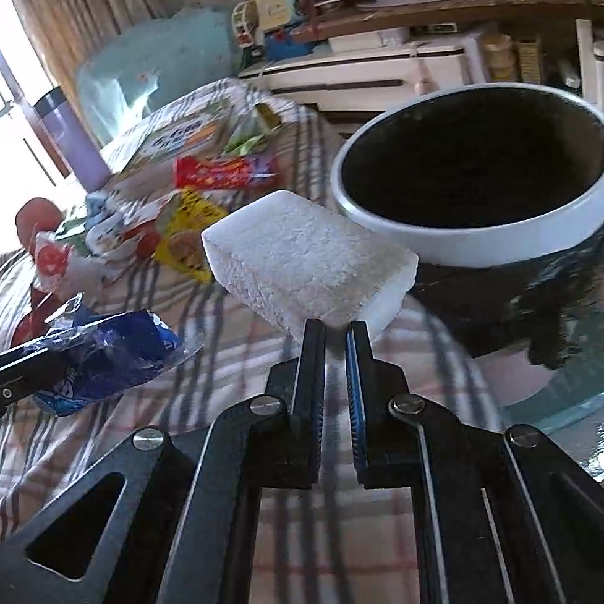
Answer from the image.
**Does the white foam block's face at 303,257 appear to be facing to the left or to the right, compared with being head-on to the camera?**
left

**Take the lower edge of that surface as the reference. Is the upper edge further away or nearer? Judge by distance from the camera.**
further away

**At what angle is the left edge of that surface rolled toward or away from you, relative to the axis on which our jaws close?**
away by 4°

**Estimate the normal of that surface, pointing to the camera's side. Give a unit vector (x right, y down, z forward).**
[-0.11, -0.63, -0.77]

